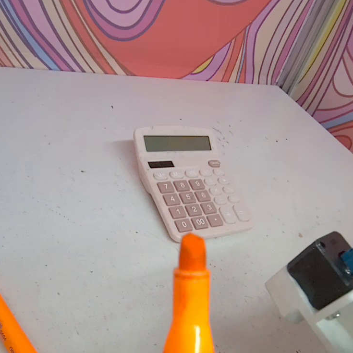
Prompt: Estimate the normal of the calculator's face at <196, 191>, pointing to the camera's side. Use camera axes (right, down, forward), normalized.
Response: (0.34, -0.69, -0.64)

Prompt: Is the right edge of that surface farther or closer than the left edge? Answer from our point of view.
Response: Farther.

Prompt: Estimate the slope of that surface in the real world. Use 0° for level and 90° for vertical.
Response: 8 degrees.

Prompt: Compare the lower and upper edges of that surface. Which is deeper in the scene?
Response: Upper.

